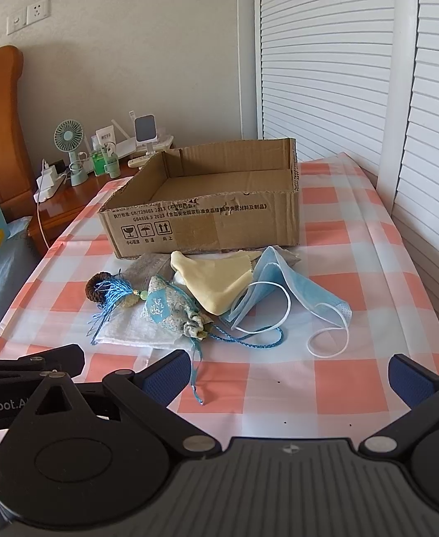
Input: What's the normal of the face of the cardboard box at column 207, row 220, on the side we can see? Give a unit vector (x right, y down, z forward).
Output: (-0.14, 0.64, -0.76)
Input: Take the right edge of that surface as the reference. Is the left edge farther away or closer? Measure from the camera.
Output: farther away
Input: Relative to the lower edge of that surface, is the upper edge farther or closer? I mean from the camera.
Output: closer
